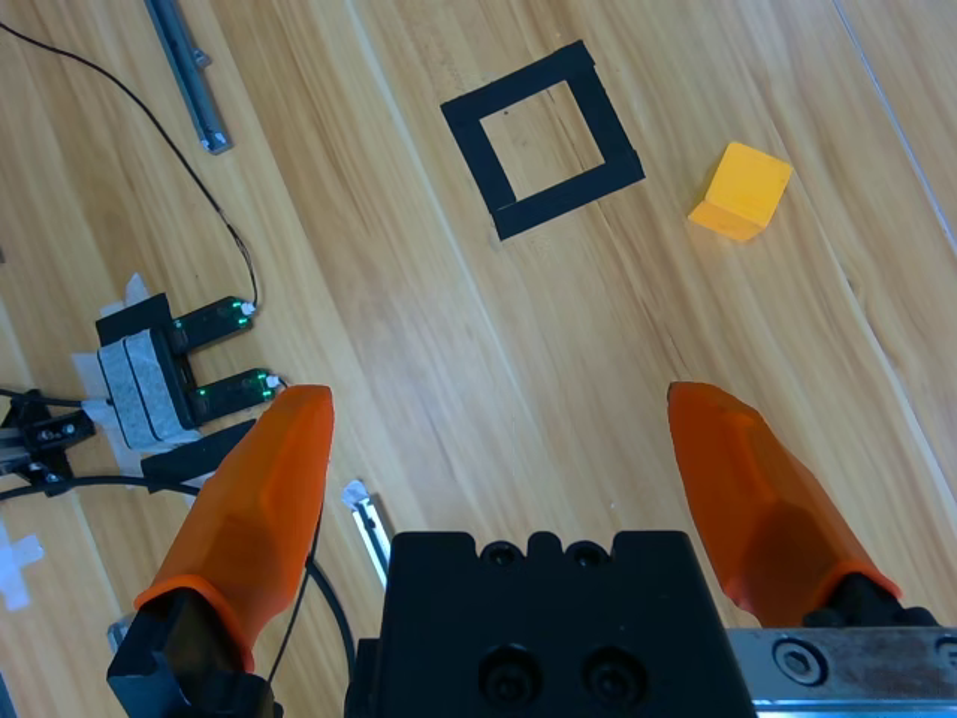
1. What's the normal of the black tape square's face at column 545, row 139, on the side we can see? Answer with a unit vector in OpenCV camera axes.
[-0.09, -0.04, -1.00]
